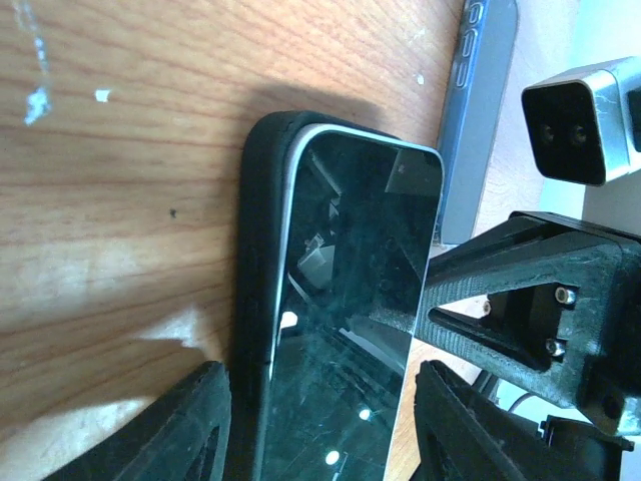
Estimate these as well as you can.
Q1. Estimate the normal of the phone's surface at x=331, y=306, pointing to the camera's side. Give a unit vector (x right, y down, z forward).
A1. (0.73, 0.22, -0.65)

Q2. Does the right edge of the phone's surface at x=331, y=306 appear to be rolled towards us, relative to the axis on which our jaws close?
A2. nope

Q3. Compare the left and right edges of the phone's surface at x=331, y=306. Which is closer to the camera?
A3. left

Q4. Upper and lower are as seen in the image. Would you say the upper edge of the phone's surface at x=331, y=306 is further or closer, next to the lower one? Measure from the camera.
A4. closer

